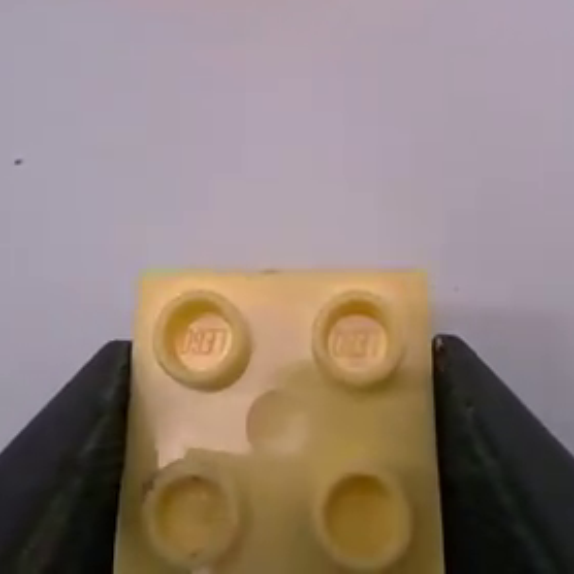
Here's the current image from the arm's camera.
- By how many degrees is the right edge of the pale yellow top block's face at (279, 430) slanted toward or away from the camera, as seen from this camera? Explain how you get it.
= Normal (right, down, forward): x=-0.02, y=-0.12, z=-0.99
Result: 1 deg toward
